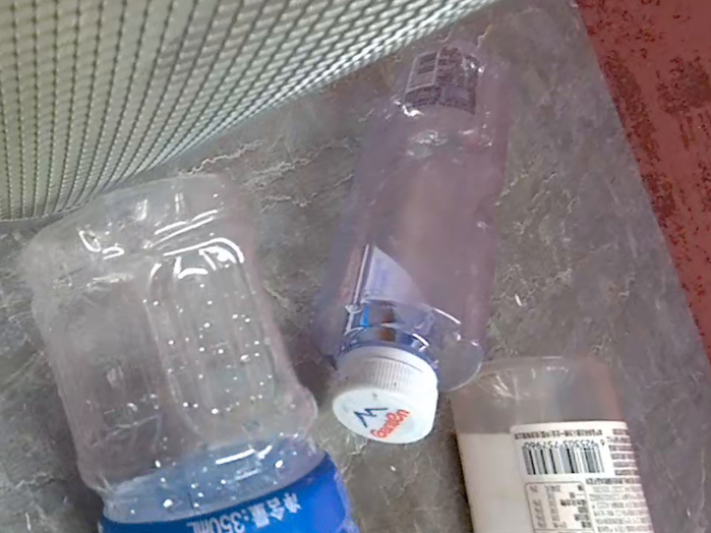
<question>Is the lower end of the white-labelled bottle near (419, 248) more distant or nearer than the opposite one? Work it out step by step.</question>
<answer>Ends: lower (373, 439); upper (468, 42)
Axis, upper to lower (right, down, forward): x=-0.21, y=0.77, z=-0.60
Result: nearer</answer>
